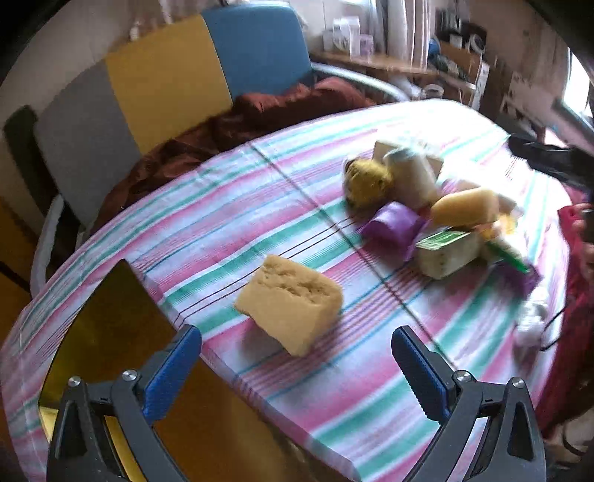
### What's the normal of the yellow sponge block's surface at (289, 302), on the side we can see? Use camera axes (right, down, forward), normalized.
[-0.18, -0.62, -0.76]

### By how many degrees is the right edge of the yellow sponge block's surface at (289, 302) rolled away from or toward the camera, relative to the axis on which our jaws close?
11° toward the camera

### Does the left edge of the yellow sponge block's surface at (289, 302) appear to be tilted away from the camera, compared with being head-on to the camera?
yep

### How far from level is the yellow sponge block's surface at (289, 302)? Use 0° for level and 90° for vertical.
6°

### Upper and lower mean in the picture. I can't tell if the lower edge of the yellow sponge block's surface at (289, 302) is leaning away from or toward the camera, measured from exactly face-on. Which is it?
toward the camera

